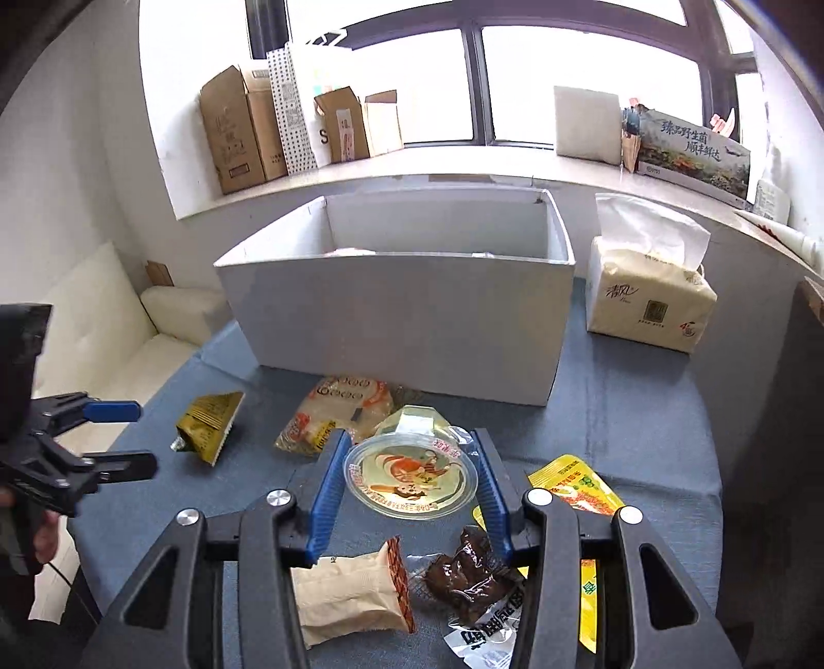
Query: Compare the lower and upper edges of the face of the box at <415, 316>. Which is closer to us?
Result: Upper.
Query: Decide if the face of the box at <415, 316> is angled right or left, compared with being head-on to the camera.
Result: Left.
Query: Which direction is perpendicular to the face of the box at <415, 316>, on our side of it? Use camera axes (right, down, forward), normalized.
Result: [-0.29, 0.61, -0.74]
